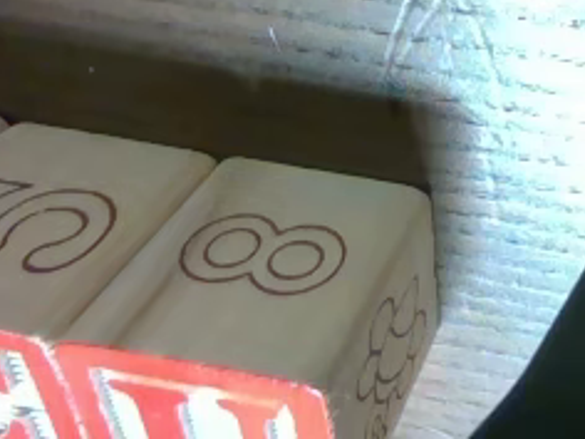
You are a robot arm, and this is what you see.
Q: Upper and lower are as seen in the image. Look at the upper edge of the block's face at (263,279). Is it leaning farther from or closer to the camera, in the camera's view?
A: Farther.
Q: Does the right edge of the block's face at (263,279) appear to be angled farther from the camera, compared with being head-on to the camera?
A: No.
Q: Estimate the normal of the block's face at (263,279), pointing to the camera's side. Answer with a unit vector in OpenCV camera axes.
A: [-0.15, -0.68, -0.72]
